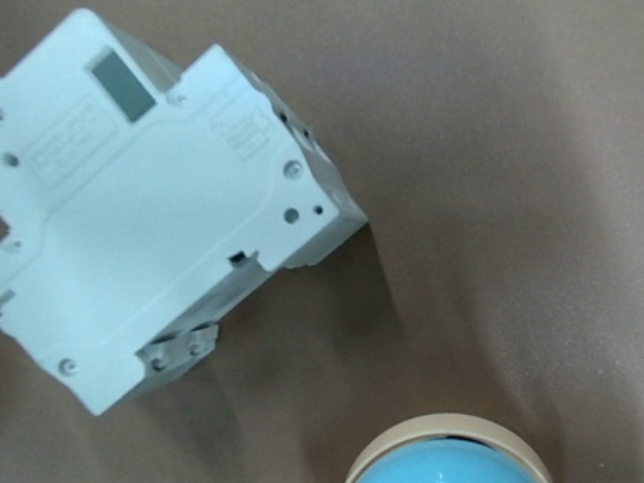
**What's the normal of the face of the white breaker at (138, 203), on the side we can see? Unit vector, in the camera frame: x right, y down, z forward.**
[-0.26, -0.01, -0.97]

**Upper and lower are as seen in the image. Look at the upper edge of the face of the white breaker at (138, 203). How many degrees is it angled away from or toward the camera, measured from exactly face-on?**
away by 4 deg

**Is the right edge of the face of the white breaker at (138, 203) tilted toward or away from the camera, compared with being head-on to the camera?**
toward

